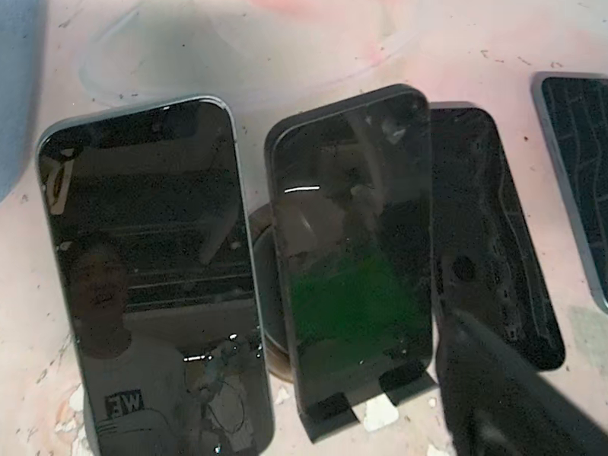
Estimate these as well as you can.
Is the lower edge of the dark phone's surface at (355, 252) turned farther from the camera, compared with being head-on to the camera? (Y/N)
Y
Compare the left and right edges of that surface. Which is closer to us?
The left edge.
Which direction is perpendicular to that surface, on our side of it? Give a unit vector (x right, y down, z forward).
[0.41, 0.55, -0.73]
